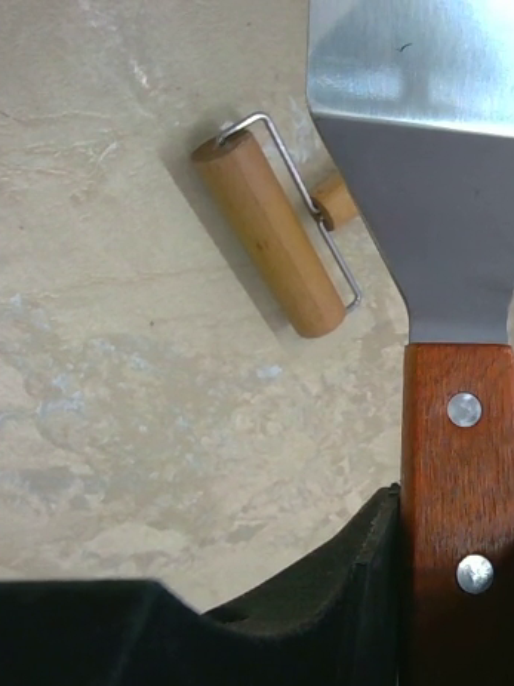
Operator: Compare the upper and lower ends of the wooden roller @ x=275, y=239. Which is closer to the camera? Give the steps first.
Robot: Ends: lower x=327, y=333; upper x=217, y=136
Axis, upper to lower (right, down, forward): [0.46, 0.73, 0.51]
Result: Upper.
